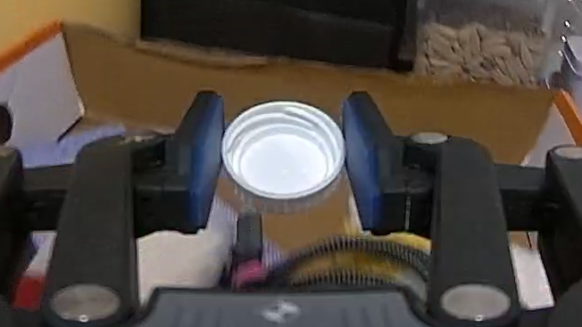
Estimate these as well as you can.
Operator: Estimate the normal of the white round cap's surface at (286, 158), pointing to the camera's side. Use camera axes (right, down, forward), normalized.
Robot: [0.09, -0.33, -0.94]
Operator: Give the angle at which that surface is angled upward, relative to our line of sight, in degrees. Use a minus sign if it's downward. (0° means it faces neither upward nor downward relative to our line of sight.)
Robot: 20
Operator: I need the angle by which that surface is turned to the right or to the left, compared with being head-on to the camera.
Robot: 5° to the right
